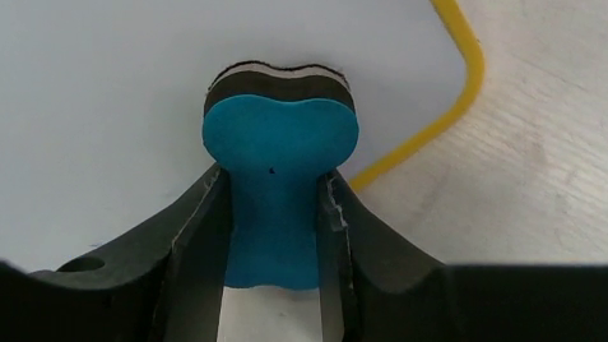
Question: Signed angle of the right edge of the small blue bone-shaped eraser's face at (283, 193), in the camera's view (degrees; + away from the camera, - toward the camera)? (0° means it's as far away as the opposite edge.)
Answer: 2

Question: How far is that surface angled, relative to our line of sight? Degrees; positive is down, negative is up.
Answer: 38

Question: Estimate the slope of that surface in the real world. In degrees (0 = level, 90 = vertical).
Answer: 43 deg

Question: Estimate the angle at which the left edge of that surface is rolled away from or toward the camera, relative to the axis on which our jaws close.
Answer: Toward by 3 deg

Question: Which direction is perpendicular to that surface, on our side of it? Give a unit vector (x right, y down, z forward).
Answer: [0.06, 0.58, -0.81]

